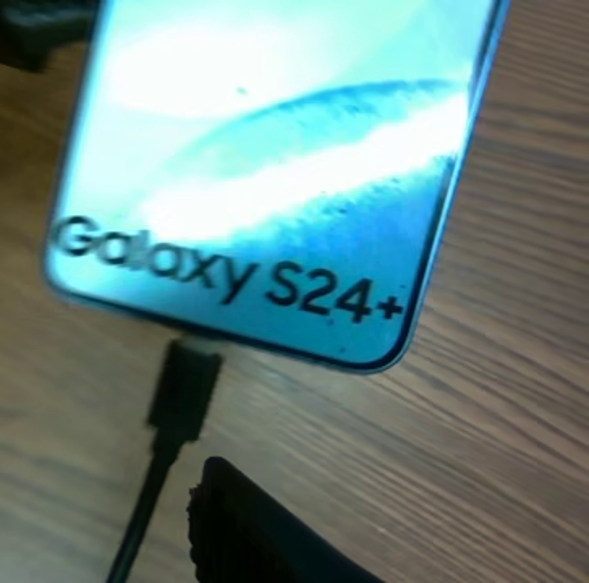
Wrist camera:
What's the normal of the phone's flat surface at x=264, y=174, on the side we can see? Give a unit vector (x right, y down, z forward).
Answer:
(0.13, -0.02, -0.99)
